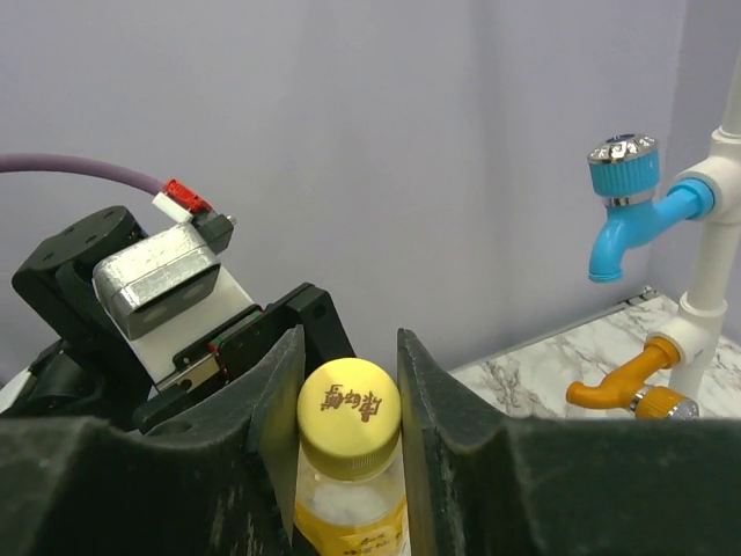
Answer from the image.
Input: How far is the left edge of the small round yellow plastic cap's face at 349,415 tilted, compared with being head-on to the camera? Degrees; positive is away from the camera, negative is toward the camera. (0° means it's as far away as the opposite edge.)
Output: 5
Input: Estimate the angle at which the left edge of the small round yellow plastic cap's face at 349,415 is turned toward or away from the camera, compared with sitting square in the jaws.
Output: Away from the camera by 1°
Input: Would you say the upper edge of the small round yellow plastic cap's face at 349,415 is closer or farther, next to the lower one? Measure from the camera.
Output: Farther
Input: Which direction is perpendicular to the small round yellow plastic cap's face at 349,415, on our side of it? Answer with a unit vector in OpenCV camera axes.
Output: (-0.05, -0.59, -0.81)
